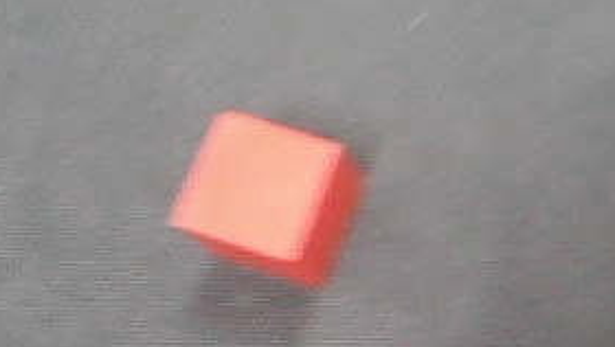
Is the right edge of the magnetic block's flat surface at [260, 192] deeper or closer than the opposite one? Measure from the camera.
Closer.
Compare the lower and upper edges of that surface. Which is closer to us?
The lower edge.
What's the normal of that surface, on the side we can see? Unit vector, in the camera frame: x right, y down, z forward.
x=-0.20, y=-0.34, z=-0.92
